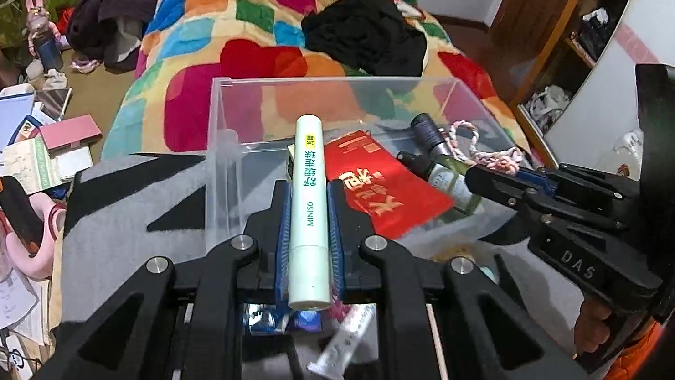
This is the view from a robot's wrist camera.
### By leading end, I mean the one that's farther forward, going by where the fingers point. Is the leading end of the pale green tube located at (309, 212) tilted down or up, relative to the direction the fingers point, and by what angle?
20 deg up.

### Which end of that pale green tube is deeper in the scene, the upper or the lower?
The upper end.

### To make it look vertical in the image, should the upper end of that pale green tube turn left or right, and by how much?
0 deg.

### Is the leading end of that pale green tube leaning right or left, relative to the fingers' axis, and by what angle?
0 deg.

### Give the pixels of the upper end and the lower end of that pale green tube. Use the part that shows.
(309, 114) and (309, 310)

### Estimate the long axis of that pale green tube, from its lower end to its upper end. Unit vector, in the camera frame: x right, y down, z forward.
x=-0.07, y=-0.76, z=0.64

